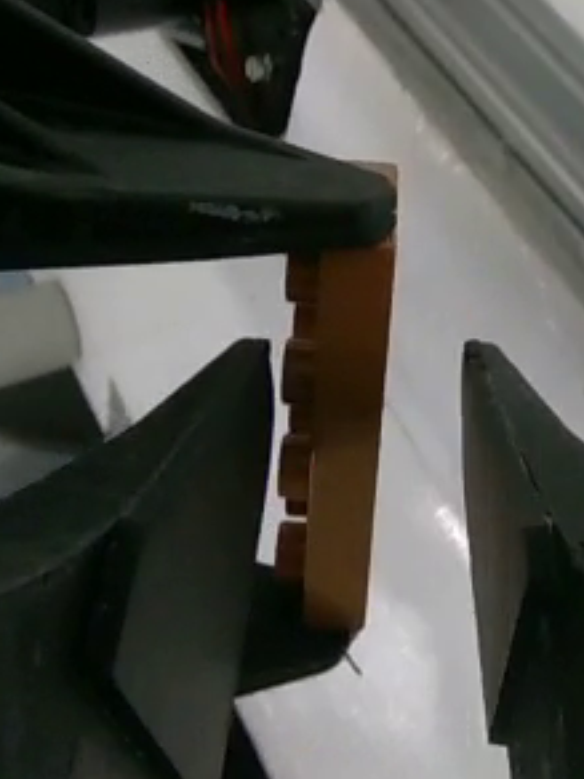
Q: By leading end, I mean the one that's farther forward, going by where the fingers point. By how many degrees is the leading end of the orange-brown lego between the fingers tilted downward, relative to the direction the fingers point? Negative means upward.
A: -63
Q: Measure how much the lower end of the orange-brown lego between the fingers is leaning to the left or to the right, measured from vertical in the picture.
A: 2° to the left
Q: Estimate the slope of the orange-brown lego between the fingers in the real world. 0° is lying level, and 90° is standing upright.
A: 5°
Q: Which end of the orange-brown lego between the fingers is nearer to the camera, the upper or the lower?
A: the upper end
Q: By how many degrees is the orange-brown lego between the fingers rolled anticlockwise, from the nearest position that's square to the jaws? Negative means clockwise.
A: -4
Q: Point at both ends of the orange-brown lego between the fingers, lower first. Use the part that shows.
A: (324, 630) and (341, 238)
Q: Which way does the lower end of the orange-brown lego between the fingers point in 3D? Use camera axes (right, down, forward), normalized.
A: (-0.01, 0.85, 0.52)
